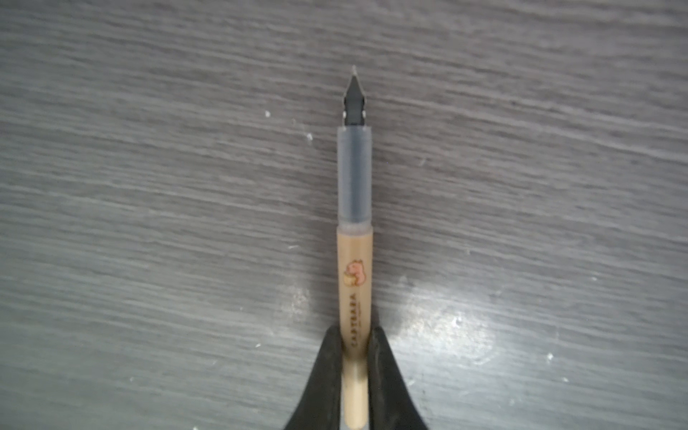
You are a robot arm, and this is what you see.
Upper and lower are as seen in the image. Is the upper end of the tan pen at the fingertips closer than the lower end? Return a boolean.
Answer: true
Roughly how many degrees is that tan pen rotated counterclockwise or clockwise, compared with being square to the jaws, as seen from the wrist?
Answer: 0°
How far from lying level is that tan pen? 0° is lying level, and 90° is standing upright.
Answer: 2°
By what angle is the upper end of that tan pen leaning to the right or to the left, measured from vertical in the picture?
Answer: 0°
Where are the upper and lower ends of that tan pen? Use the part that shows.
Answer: 354,68 and 356,429
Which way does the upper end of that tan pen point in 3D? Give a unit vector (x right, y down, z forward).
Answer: [-0.02, -0.97, -0.25]
